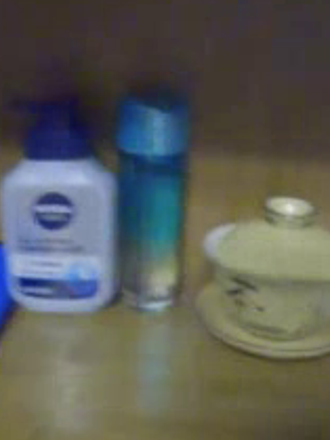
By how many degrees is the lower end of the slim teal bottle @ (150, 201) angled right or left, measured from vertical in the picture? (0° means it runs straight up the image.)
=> 1 deg left
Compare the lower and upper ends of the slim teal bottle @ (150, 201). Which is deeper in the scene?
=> The lower end
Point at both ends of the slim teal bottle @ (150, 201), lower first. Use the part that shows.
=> (148, 310) and (152, 93)
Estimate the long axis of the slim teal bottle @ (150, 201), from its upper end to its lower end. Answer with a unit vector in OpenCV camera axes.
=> [-0.03, 0.91, 0.41]
